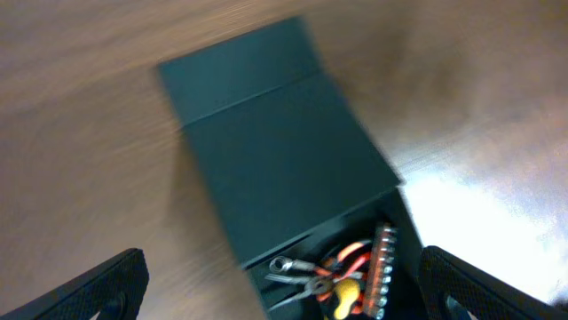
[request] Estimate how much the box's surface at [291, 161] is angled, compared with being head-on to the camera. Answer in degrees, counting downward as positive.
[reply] -25
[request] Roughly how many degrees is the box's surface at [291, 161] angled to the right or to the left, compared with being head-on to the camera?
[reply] 1° right
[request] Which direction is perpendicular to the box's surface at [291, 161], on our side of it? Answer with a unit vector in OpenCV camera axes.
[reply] x=0.00, y=-0.43, z=-0.90
